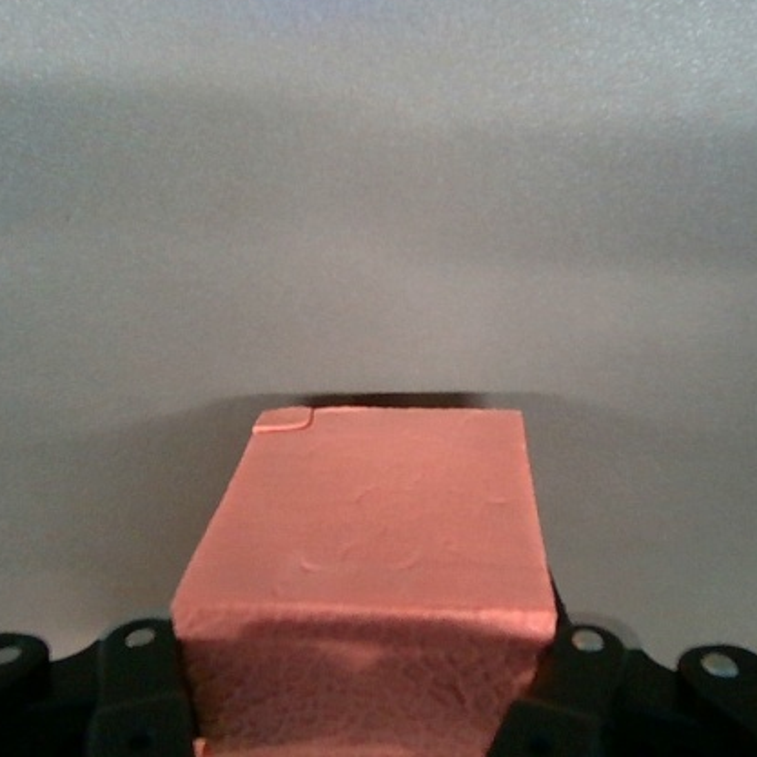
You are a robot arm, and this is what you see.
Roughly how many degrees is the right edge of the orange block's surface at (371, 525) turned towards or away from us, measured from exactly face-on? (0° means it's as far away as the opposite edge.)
2° towards
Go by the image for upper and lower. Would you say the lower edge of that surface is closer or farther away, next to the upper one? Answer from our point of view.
closer
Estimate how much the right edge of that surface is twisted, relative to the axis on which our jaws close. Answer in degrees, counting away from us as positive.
2
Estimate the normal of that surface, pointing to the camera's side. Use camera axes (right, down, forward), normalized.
(-0.01, -0.89, -0.45)
